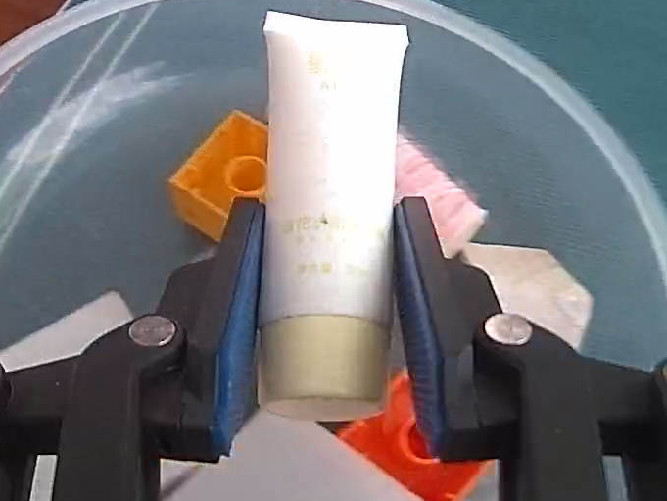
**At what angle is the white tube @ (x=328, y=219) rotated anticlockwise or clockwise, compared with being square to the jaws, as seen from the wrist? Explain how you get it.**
Ends: upper (x=336, y=15); lower (x=319, y=421)
Axis, lower to upper (right, down, forward): x=0.04, y=-0.99, z=0.11
Fingers: x=-0.02, y=-0.55, z=0.84
Result: 3 deg clockwise

